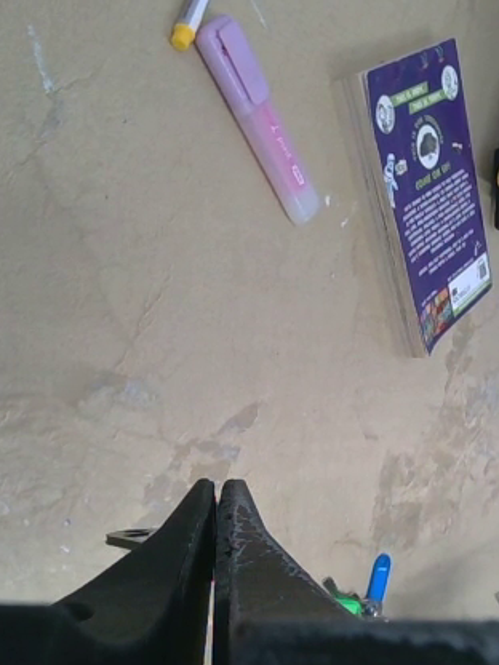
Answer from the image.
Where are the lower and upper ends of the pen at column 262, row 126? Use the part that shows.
column 308, row 221 and column 211, row 20

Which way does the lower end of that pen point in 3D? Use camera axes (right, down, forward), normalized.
x=0.45, y=0.72, z=0.53

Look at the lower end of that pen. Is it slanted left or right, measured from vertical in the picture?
right

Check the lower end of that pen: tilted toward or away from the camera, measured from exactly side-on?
away

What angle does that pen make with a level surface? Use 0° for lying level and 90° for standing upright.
2 degrees

